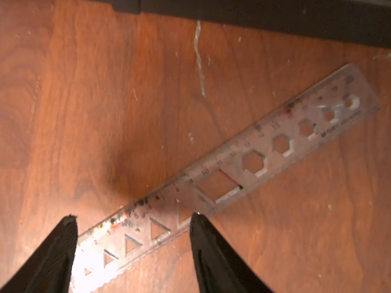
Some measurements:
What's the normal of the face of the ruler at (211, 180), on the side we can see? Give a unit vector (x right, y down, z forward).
(0.25, 0.11, -0.96)
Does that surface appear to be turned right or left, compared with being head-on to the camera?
Right.
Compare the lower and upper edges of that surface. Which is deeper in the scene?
Lower.
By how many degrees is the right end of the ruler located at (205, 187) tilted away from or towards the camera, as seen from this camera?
10 deg away.
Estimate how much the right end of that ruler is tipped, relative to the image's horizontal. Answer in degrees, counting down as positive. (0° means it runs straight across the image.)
-32
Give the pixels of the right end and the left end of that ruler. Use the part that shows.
(374, 81) and (66, 274)
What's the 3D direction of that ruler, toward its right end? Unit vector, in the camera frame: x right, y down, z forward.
(0.84, -0.52, 0.16)
